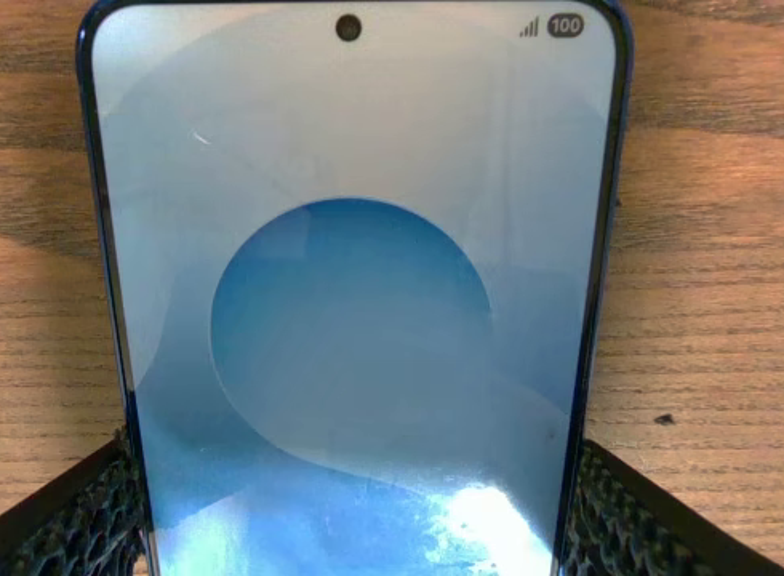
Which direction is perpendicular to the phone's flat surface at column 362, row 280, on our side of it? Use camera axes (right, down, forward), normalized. (0.07, 0.26, -0.96)
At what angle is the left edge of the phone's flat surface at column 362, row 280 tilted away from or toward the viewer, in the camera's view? 1° toward
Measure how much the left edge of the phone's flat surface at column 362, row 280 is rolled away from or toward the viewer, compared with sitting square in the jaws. 1° toward
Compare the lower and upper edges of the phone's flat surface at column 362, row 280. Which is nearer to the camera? upper
